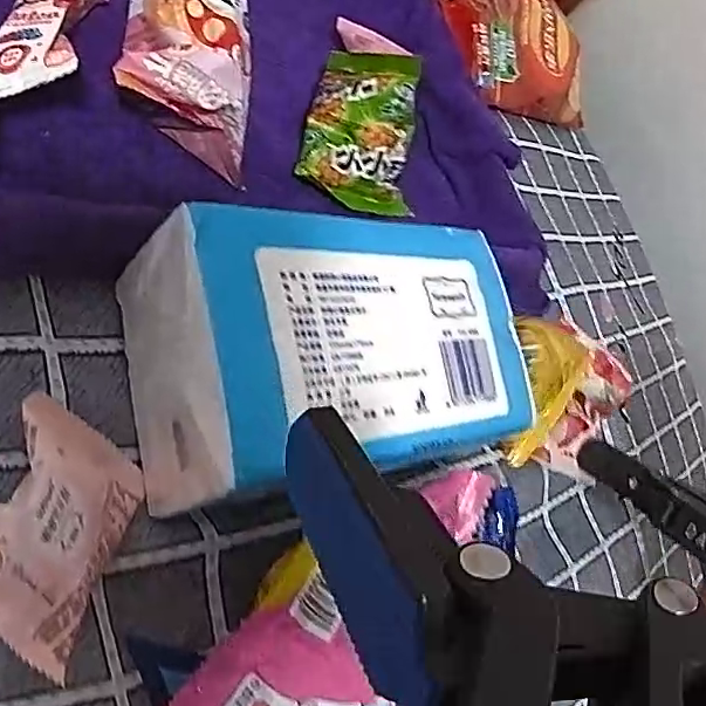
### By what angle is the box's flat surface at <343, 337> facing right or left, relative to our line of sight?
43 deg right.

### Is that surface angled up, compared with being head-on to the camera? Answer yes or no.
Yes.

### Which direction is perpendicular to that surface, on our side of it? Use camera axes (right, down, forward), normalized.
x=0.66, y=-0.30, z=-0.69

